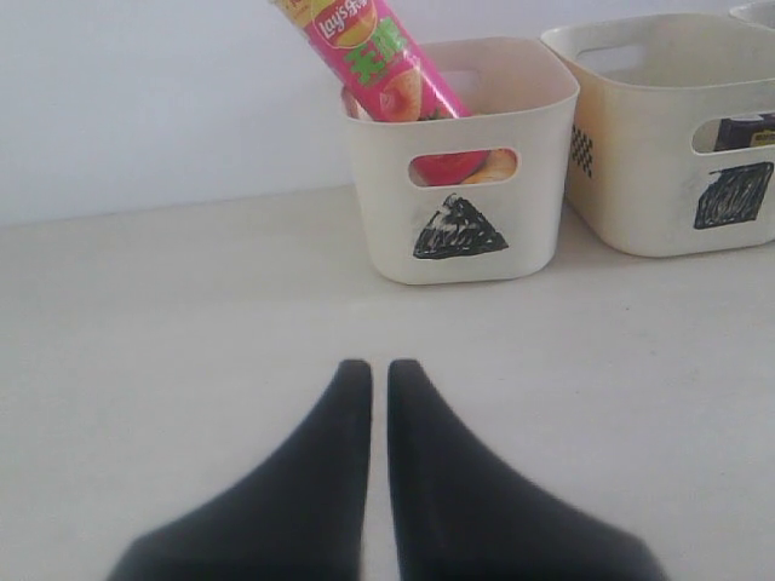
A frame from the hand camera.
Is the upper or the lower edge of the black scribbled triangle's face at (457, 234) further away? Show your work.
Normal (right, down, forward): x=0.01, y=0.65, z=-0.76
Result: lower
